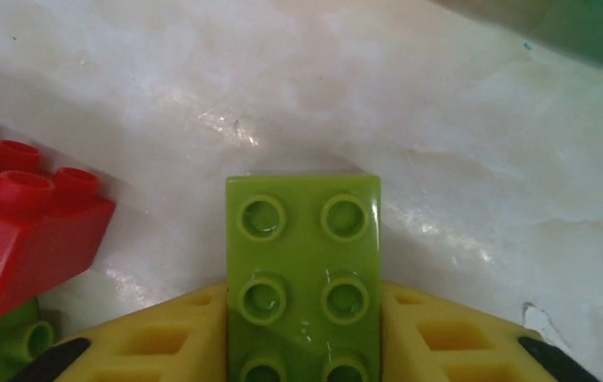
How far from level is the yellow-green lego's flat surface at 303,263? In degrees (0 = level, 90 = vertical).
0 deg
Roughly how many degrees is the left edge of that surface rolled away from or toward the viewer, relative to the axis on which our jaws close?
1 deg away
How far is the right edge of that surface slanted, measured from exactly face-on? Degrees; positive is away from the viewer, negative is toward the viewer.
-1
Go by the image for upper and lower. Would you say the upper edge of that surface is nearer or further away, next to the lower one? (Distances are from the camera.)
nearer
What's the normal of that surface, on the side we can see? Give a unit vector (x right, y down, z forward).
(-0.02, 0.11, -0.99)
